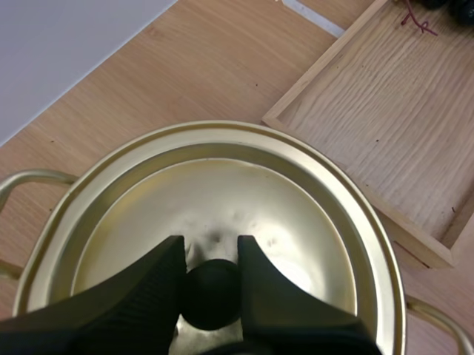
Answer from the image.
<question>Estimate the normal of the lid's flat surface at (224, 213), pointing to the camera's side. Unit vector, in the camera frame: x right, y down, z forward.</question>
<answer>(-0.02, -0.27, -0.96)</answer>
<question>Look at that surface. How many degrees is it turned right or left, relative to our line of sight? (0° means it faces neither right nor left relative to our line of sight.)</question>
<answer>left by 4°</answer>
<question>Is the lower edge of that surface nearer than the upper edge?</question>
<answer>yes</answer>
